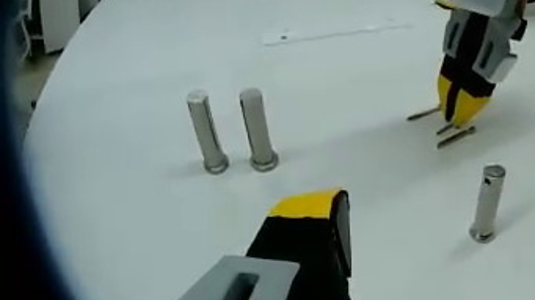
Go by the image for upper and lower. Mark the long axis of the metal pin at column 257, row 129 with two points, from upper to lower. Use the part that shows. column 249, row 88 and column 267, row 170
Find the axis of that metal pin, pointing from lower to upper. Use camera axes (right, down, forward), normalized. [-0.17, -0.79, -0.59]
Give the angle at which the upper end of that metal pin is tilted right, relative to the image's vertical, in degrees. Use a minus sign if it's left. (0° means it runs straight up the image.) -12
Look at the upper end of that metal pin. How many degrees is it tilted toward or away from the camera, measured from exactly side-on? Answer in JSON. {"direction": "toward", "degrees": 34}
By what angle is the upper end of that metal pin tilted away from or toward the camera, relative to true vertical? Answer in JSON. {"direction": "away", "degrees": 2}
